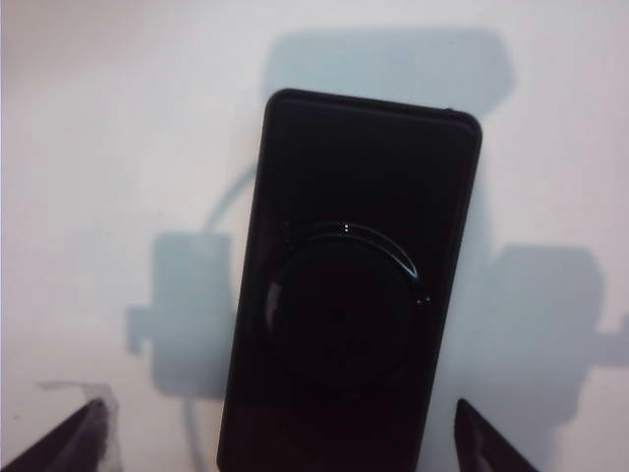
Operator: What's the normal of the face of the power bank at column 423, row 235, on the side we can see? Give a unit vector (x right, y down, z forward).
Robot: x=-0.12, y=0.12, z=-0.99
